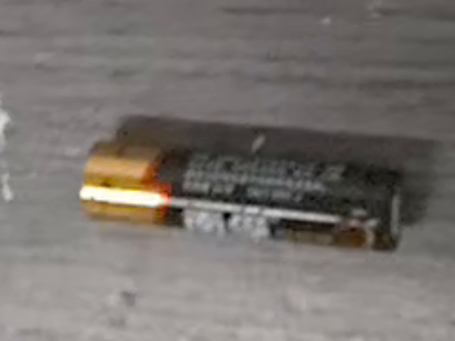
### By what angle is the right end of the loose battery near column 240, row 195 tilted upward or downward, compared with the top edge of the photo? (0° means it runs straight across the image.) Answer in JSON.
{"direction": "down", "degrees": 7}

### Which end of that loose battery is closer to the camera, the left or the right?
Right.

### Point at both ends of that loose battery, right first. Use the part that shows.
column 400, row 214 and column 81, row 176

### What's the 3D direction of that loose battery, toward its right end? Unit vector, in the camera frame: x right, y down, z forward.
x=0.95, y=0.10, z=-0.30

